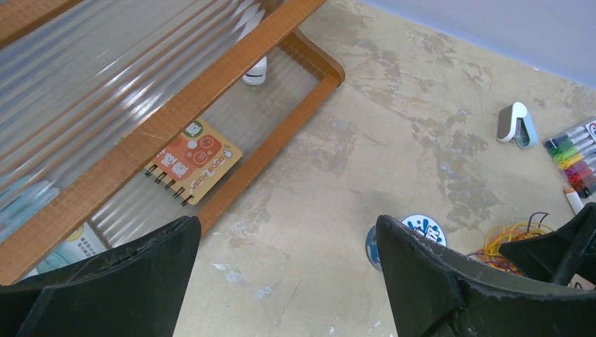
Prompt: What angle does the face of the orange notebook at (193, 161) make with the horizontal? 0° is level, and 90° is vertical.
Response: 3 degrees

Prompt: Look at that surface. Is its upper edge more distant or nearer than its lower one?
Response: more distant

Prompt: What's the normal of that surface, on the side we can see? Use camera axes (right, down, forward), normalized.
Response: x=0.20, y=-0.33, z=-0.92

